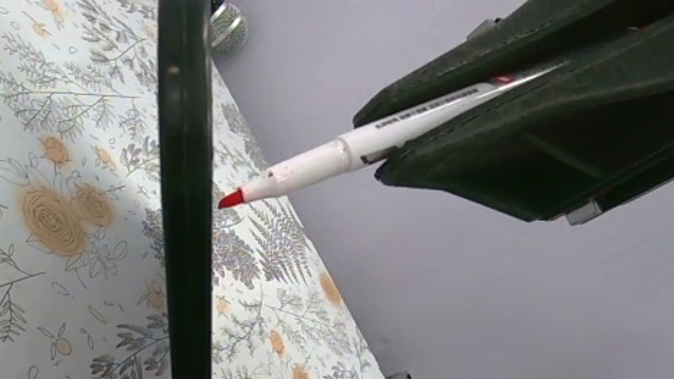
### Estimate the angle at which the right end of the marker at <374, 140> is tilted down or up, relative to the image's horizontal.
Up by 24 degrees.

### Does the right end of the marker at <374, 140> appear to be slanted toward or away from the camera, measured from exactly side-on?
Away.

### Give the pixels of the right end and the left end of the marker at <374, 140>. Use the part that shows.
<567, 55> and <220, 208>

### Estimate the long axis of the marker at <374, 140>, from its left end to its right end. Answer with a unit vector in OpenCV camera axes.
(0.85, -0.35, 0.40)

